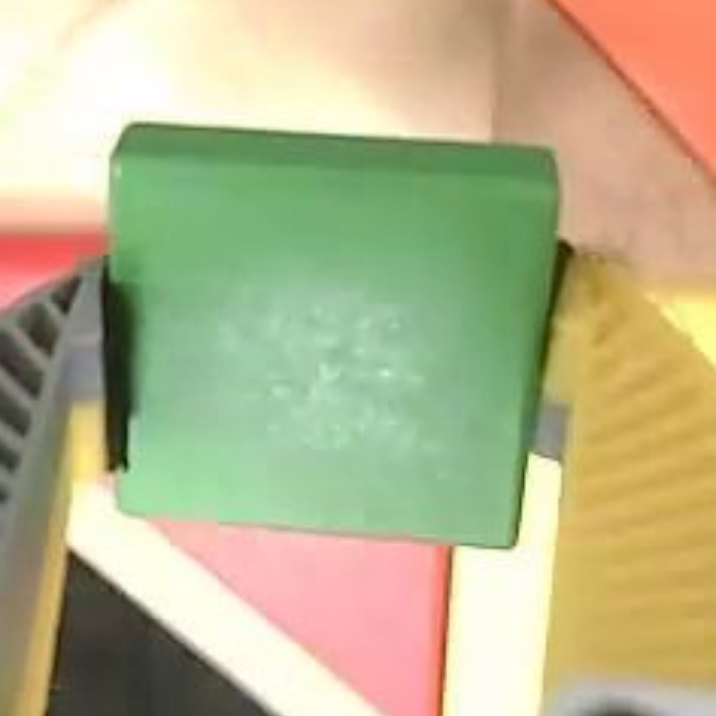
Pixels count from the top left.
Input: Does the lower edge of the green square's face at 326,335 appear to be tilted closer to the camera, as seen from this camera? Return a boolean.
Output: False
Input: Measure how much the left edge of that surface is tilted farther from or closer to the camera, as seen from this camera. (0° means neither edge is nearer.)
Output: 3° farther from the camera
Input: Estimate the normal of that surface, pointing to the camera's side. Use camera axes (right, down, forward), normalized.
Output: x=-0.03, y=0.52, z=-0.86
